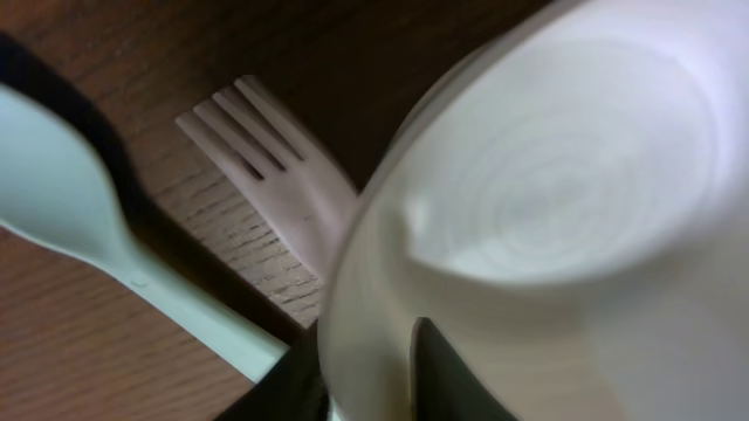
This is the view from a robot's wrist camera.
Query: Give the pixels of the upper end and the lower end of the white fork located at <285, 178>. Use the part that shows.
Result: <214, 90> and <350, 257>
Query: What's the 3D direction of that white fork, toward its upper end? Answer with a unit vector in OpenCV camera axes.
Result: x=-0.54, y=-0.74, z=-0.41
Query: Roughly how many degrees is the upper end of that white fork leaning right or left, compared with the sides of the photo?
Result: 39° left
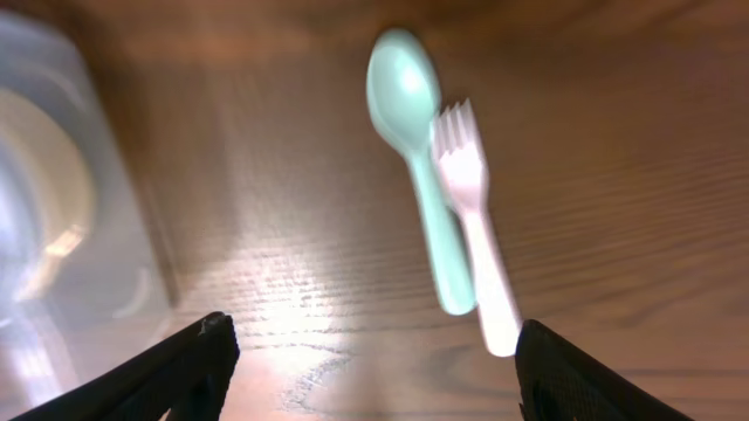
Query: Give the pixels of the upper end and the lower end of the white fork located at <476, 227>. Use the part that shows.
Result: <444, 107> and <510, 356>
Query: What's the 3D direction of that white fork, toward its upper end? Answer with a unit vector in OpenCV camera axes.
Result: x=-0.31, y=-0.90, z=-0.29
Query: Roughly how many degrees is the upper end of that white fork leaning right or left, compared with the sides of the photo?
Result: 15° left
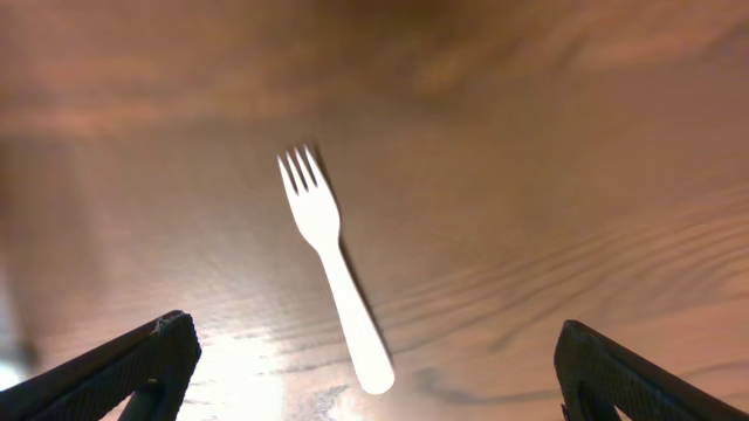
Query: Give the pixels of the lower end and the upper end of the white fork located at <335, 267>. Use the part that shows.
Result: <382, 392> and <292, 150>
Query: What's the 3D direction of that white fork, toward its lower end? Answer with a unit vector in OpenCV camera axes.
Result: x=0.32, y=0.93, z=0.17
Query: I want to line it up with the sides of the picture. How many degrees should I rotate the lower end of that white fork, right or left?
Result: Turn it 20° left
